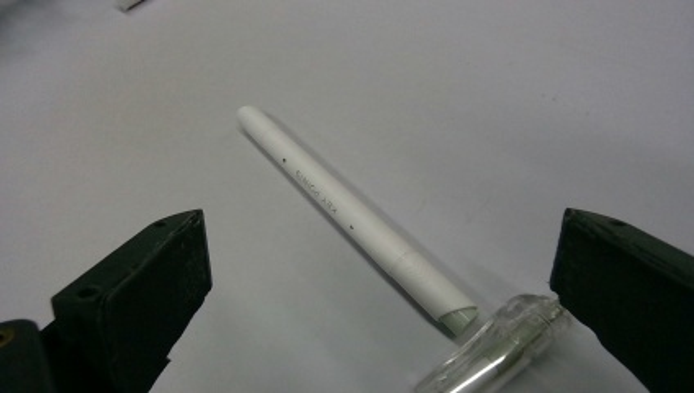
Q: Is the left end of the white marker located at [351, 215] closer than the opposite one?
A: No
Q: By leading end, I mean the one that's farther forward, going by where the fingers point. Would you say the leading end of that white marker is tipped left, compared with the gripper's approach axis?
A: Yes
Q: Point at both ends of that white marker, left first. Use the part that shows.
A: [239, 110] and [468, 324]
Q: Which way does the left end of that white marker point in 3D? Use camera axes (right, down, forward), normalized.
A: x=-0.64, y=-0.58, z=0.50
